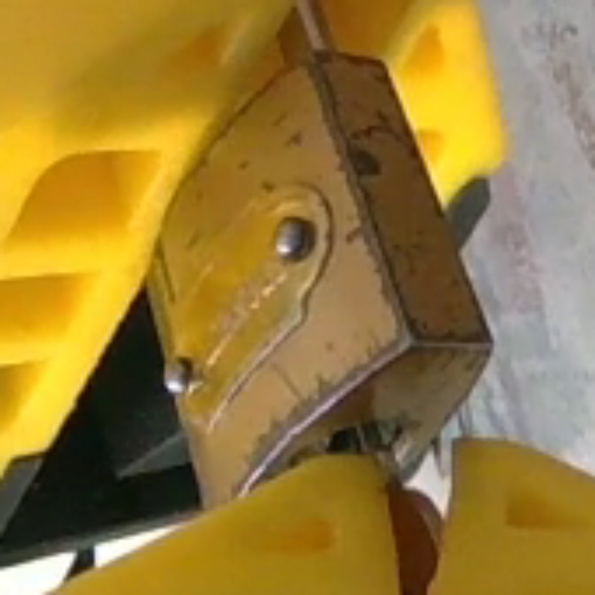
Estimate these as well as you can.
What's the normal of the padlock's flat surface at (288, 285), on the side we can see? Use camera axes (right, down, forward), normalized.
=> x=-0.75, y=0.00, z=-0.66
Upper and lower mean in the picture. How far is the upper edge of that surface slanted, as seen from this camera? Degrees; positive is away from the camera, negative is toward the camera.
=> 1
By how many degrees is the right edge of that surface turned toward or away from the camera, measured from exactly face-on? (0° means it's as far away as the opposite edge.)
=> 49 degrees toward
